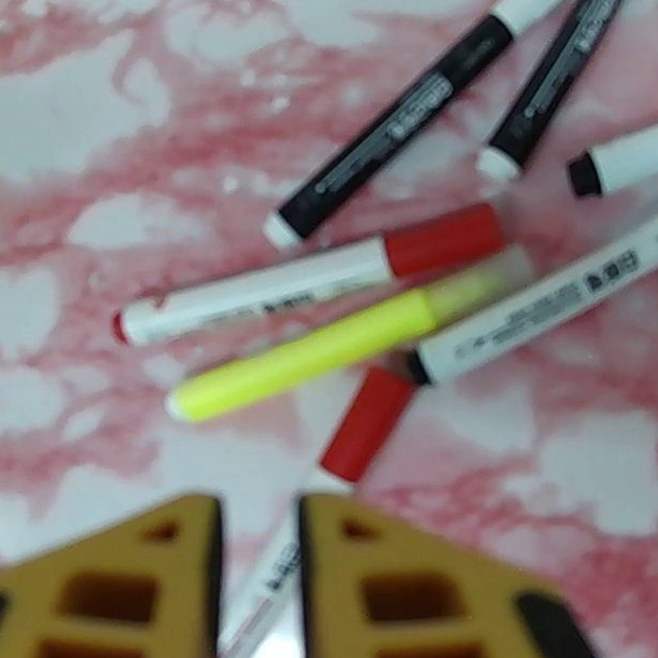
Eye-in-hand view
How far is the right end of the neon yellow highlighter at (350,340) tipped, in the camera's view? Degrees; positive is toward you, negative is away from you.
13
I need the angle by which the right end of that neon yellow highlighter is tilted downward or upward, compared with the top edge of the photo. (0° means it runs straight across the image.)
up by 23°
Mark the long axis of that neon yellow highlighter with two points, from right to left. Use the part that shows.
(528,260) and (168,411)
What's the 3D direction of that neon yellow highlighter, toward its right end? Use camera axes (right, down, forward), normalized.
(0.90, -0.38, -0.23)
